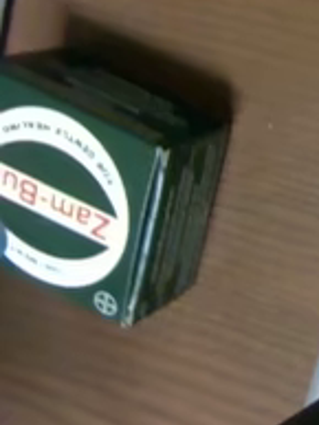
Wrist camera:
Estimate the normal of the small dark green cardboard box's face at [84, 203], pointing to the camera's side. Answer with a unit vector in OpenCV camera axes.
[-0.69, 0.34, -0.64]
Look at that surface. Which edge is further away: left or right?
the left edge
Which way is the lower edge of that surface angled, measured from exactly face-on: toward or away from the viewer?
away from the viewer
